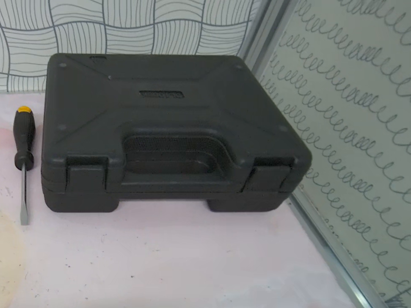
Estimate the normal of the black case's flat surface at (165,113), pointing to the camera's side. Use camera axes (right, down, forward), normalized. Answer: x=0.31, y=-0.77, z=-0.55
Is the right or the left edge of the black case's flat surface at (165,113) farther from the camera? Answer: Right.
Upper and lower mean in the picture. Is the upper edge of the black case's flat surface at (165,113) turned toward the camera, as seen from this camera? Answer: No.
